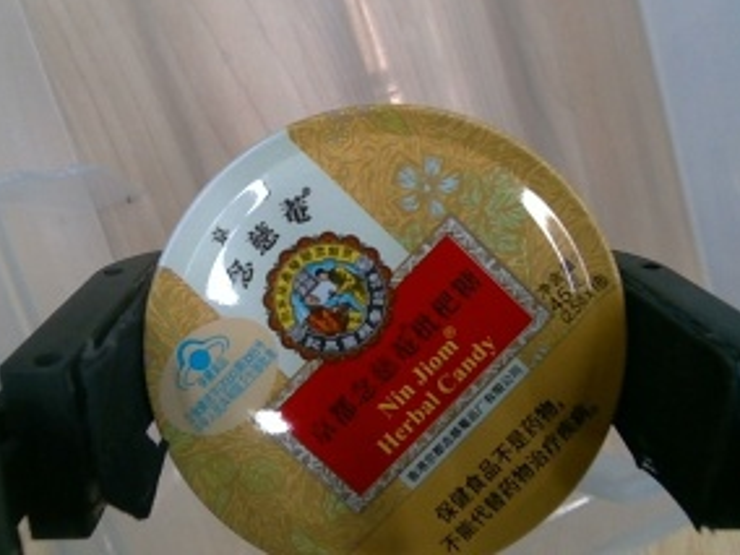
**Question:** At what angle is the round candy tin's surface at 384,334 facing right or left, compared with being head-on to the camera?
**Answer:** right by 6°

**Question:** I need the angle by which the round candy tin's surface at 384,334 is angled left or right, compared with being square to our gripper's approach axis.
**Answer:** 0°

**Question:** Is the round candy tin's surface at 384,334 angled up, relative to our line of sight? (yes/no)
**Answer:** no

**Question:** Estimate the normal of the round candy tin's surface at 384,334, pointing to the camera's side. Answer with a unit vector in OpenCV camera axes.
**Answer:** [0.08, 0.11, -0.99]

